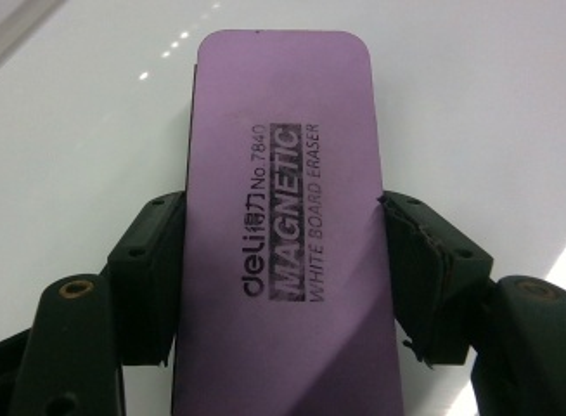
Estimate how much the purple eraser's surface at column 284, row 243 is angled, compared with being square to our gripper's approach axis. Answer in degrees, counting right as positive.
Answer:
0
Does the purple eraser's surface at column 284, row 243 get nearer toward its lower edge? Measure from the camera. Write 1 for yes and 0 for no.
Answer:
1
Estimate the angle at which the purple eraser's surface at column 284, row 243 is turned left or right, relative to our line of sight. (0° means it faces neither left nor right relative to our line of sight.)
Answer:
Right by 6°.
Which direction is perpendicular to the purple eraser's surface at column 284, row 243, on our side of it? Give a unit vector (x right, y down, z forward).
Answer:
x=0.09, y=-0.30, z=-0.95
